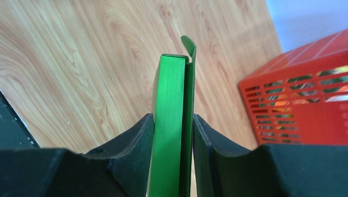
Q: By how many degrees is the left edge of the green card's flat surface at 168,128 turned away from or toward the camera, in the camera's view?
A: 1 degree toward the camera
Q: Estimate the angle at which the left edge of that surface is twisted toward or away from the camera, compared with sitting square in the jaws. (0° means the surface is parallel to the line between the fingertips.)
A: 3 degrees toward the camera
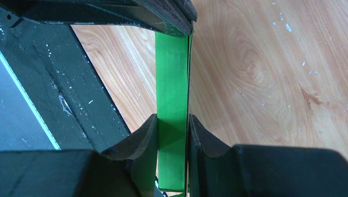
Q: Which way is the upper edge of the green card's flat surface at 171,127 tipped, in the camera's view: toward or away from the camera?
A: Toward the camera
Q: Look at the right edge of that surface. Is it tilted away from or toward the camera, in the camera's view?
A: Toward the camera
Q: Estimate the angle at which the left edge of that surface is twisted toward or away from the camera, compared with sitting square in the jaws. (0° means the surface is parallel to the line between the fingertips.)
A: 9 degrees away from the camera
